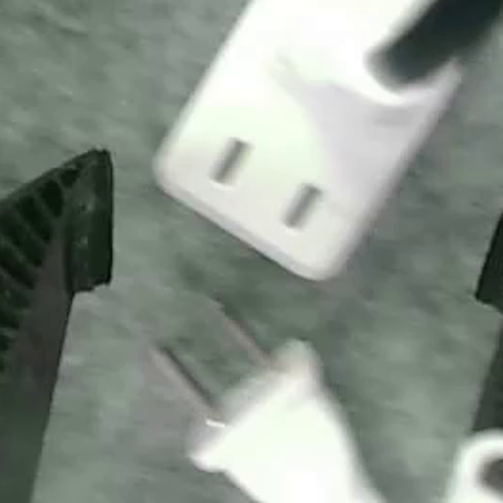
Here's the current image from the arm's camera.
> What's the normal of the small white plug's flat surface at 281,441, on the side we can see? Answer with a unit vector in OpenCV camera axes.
(0.05, 0.34, -0.94)
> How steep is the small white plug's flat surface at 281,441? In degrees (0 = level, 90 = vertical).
3°
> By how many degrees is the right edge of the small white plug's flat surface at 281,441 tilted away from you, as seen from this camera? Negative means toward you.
5
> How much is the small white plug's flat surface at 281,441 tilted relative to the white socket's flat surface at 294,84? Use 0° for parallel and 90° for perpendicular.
6°
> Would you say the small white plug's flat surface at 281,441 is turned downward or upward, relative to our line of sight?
down
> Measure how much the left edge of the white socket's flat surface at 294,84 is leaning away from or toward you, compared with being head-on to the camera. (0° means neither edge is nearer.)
0°
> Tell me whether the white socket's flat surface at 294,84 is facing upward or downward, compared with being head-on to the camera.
down
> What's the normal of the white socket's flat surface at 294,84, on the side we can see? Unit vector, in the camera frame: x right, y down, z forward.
(-0.06, 0.36, -0.93)
